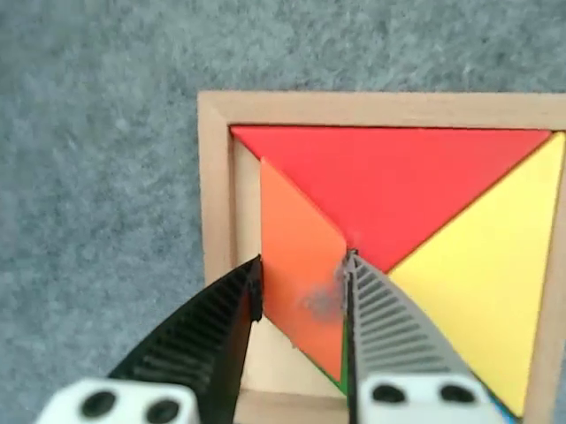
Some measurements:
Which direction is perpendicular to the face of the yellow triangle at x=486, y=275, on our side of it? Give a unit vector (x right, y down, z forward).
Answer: [-0.11, 0.21, -0.97]
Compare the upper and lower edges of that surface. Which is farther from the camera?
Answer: the lower edge
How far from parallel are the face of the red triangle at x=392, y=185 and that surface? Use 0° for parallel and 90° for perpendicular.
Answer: 1 degree
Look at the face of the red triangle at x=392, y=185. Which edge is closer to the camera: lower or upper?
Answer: the upper edge
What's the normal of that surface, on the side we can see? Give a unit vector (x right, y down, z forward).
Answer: [-0.12, 0.21, -0.97]
